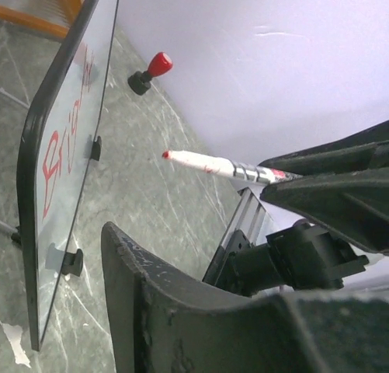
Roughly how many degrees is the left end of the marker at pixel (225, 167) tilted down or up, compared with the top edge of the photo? up by 12 degrees
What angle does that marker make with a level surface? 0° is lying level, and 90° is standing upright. 22 degrees
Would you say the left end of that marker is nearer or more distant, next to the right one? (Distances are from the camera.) nearer
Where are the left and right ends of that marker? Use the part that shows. (162, 153) and (299, 183)
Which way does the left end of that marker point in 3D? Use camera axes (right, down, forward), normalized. [-0.83, -0.18, -0.52]
